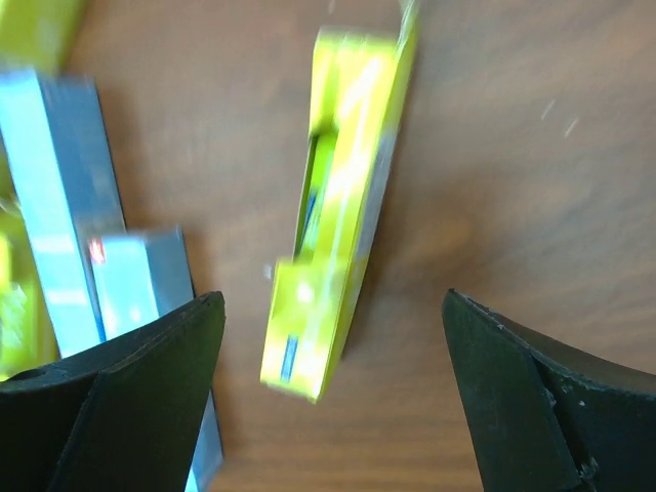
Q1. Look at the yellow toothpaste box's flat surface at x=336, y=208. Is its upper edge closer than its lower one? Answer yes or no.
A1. Yes

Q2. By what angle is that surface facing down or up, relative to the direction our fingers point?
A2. Up by 36 deg

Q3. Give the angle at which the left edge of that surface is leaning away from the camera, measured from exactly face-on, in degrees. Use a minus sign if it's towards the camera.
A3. 16

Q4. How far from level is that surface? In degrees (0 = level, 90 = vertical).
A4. 1 deg

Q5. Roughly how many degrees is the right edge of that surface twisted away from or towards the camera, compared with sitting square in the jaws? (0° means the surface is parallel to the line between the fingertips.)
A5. Towards by 16 deg

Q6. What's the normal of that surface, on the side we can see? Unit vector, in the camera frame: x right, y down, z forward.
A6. x=-0.30, y=0.22, z=-0.93

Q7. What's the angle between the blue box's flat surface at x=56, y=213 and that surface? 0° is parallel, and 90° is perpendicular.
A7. 3 deg

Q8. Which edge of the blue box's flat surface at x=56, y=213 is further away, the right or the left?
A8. Left

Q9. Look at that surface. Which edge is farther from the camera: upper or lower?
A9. Lower

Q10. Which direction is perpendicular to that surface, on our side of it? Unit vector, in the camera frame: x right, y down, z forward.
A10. x=-0.25, y=0.22, z=-0.94

